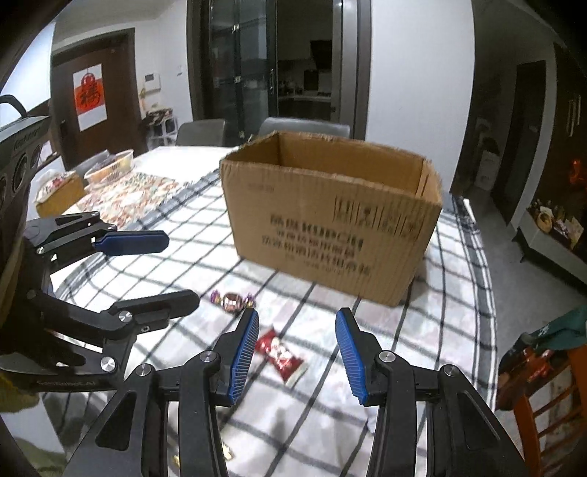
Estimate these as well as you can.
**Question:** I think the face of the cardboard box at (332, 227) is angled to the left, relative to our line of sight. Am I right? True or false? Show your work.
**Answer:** Normal (right, down, forward): x=-0.42, y=0.59, z=-0.68
Result: true

